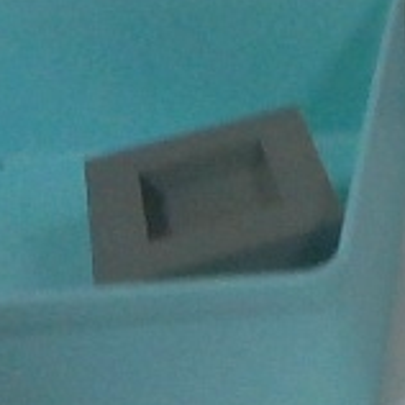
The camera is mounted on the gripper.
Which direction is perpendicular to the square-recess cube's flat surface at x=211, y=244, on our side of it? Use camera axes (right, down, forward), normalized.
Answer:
x=-0.24, y=-0.78, z=-0.58
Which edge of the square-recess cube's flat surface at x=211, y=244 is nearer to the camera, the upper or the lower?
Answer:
the lower edge
